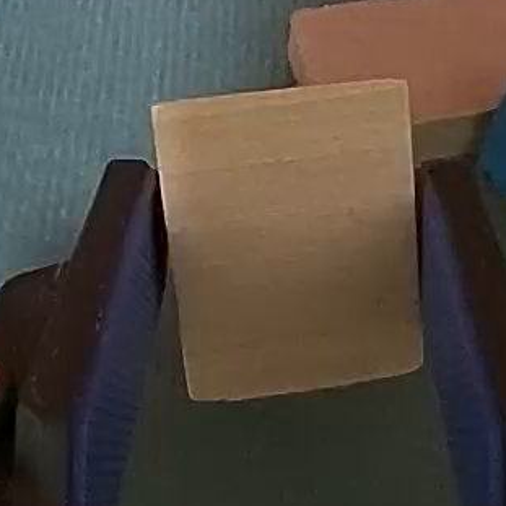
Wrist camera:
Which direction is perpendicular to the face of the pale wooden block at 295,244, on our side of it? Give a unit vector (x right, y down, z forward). (0.04, 0.37, -0.93)
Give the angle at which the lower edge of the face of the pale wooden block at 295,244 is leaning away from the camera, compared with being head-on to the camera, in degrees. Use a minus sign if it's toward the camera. 21
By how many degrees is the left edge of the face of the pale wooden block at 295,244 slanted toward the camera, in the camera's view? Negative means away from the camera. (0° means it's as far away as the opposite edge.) 5
